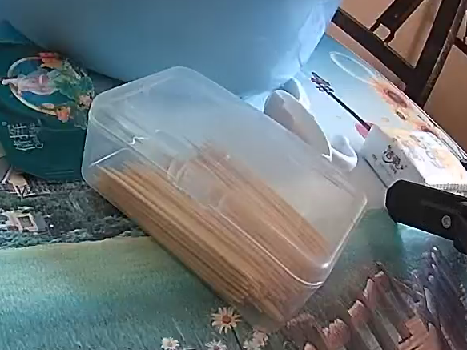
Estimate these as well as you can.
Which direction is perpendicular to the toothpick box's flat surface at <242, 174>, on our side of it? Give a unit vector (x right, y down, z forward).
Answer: (0.40, -0.73, -0.55)
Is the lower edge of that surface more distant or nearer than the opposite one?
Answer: Nearer
